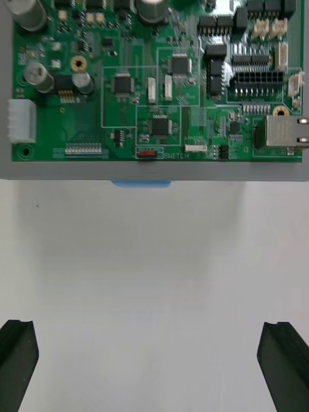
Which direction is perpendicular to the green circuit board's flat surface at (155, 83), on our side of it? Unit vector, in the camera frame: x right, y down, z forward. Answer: [-0.03, 0.03, -1.00]
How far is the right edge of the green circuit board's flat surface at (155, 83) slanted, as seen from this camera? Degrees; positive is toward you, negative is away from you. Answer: 2
